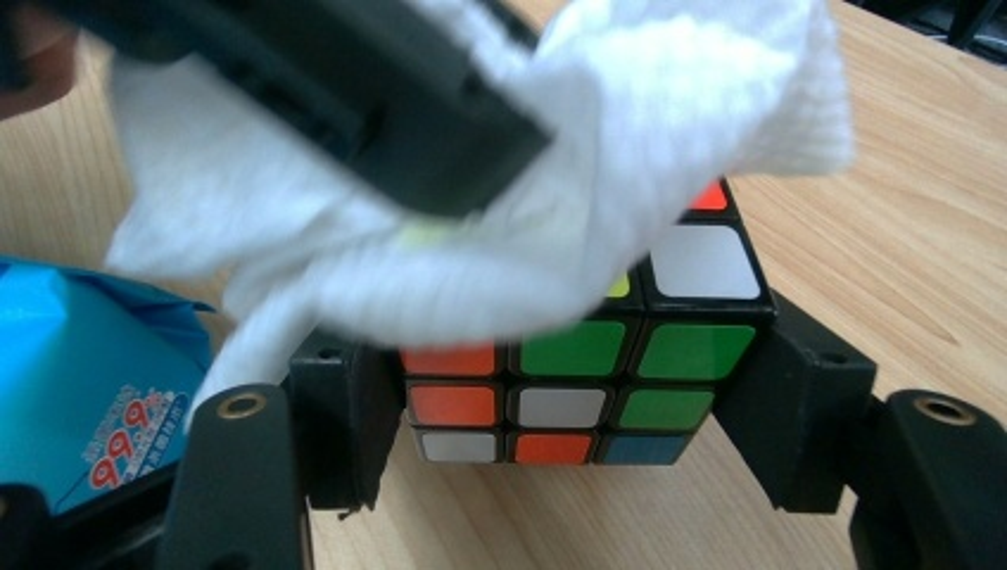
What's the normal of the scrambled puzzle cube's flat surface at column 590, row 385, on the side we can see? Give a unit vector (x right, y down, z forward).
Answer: x=0.00, y=0.68, z=-0.73
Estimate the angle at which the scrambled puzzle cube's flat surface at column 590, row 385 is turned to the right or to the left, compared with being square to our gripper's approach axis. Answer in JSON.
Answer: {"direction": "none", "degrees": 0}
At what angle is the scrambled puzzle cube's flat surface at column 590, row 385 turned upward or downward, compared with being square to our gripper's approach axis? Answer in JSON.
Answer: {"direction": "down", "degrees": 26}
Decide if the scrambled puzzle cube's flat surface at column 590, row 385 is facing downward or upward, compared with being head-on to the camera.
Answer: down
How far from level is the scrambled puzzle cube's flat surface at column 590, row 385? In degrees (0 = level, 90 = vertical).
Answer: 80 deg
